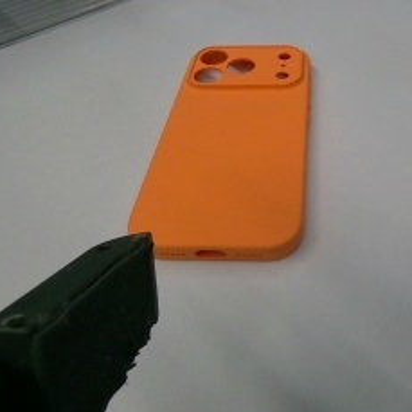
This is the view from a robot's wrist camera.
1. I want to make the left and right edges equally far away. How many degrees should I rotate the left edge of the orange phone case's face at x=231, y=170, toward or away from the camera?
Turn it 14 degrees toward the camera.
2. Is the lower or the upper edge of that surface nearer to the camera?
Lower.
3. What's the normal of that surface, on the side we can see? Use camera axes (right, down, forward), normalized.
x=-0.22, y=-0.62, z=-0.75
